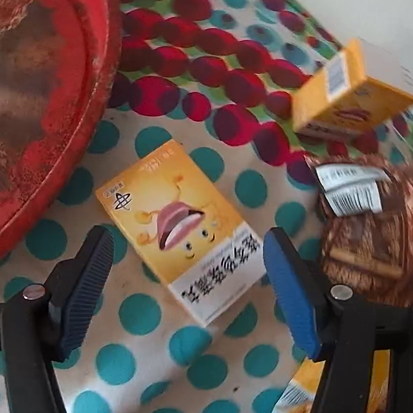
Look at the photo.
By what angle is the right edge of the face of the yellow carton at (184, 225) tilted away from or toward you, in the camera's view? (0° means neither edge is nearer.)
10 degrees away.
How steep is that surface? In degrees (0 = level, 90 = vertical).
1 degree.
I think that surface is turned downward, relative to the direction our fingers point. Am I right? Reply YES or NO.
NO
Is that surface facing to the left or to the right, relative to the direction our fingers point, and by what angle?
12 degrees right.
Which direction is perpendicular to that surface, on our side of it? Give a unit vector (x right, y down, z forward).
[0.24, -0.17, -0.95]
